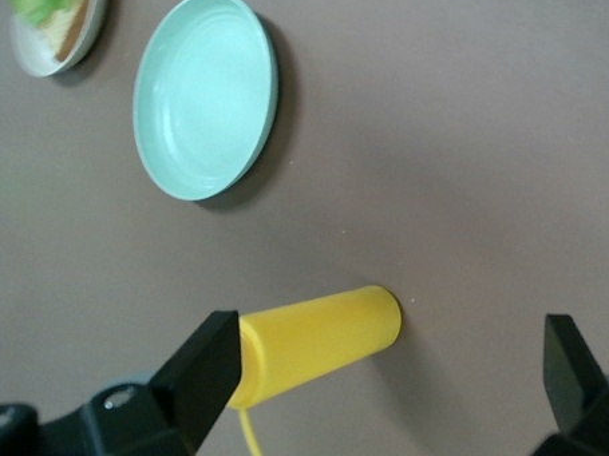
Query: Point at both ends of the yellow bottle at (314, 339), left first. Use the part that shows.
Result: (221, 375) and (398, 306)
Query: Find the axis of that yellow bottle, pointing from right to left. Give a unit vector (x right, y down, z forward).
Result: x=-0.68, y=0.07, z=-0.73
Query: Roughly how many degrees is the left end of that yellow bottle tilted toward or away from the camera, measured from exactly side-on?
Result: 48° toward.
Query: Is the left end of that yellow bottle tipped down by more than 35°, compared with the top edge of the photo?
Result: No.
